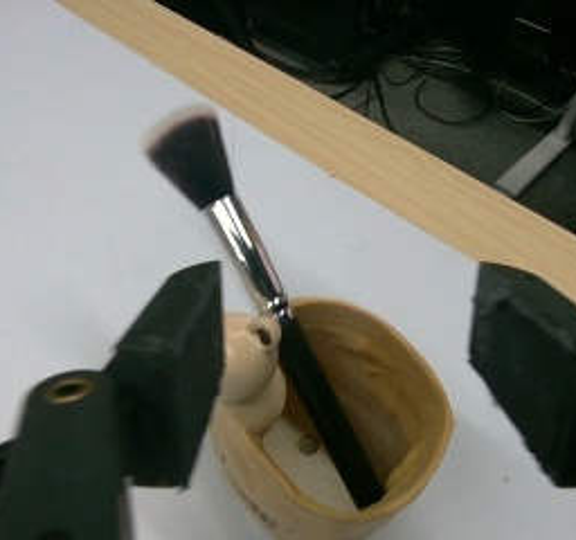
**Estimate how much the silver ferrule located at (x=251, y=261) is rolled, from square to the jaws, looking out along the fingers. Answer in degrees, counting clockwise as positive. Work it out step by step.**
Ends: upper (x=220, y=198); lower (x=282, y=323)
Axis, lower to upper (right, down, forward): (-0.45, -0.88, 0.15)
Fingers: (0.03, -0.30, 0.95)
Result: -30

